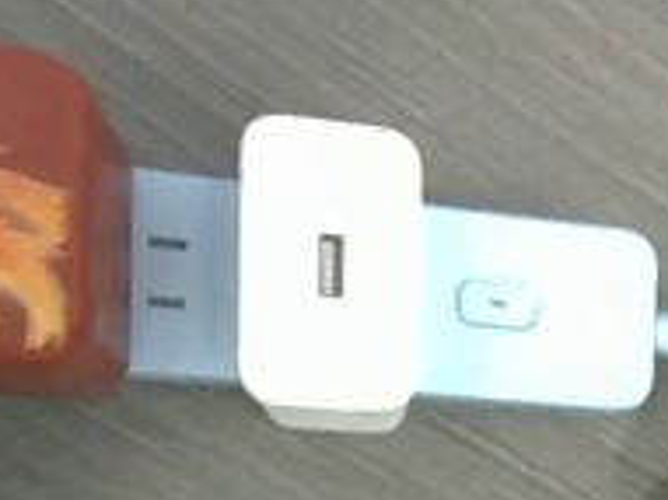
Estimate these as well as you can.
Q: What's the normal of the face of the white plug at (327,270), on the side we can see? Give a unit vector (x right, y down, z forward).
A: [0.01, -0.24, -0.97]
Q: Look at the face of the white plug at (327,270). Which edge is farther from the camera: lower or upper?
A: upper
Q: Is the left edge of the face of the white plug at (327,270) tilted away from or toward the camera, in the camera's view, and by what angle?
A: 0°
